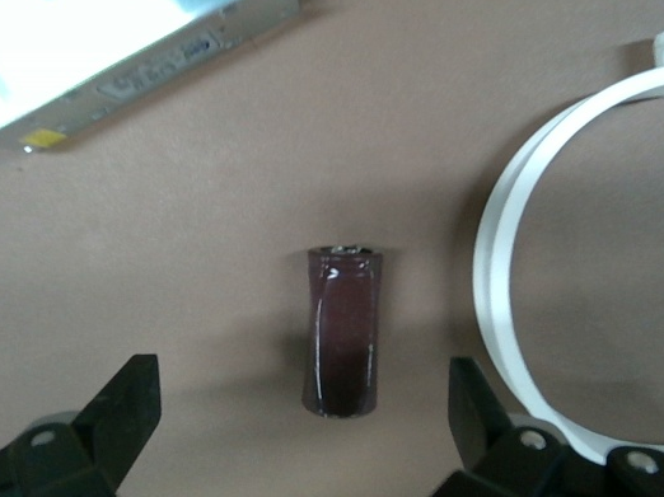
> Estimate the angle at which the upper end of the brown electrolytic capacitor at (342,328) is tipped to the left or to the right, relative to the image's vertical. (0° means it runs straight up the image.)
2° to the right
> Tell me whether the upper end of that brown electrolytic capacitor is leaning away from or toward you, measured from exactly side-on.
toward me
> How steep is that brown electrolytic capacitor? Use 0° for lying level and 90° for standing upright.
0°
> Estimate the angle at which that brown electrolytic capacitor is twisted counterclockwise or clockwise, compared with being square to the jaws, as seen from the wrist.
3° clockwise
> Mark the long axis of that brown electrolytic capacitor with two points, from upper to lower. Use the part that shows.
(345,246) and (339,417)
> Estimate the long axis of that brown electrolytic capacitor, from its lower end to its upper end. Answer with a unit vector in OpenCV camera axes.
(0.04, -0.99, -0.12)
